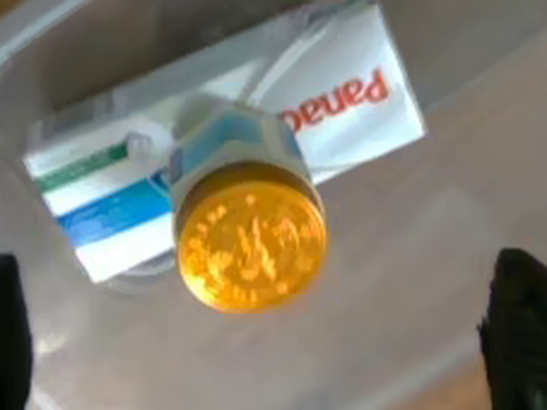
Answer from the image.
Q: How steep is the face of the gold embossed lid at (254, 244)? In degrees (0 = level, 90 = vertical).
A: 4 degrees.
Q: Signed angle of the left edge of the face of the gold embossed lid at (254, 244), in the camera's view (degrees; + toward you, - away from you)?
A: 4
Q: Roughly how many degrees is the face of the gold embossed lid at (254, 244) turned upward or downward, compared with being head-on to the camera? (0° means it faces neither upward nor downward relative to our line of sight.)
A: Down by 27 degrees.
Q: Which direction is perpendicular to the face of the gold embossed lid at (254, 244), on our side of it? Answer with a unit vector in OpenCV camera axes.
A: [0.09, 0.41, -0.91]
